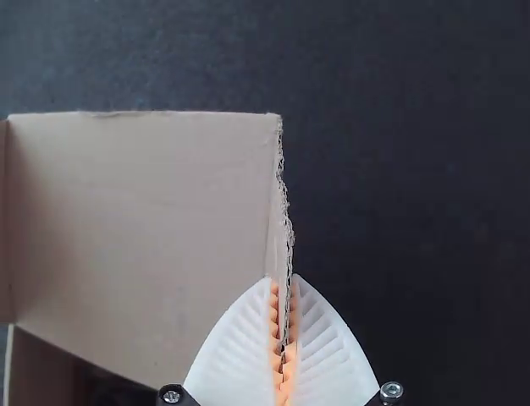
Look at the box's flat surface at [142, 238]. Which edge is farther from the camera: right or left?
the left edge
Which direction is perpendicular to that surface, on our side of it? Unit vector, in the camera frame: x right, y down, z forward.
[-0.32, 0.02, -0.95]
